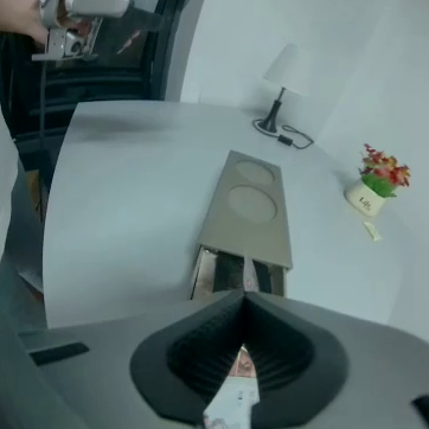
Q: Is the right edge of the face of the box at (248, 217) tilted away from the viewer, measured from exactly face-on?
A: Yes
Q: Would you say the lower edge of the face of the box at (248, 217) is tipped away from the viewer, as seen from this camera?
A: No
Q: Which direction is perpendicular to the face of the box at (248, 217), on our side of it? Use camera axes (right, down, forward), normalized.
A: x=0.21, y=-0.66, z=-0.72
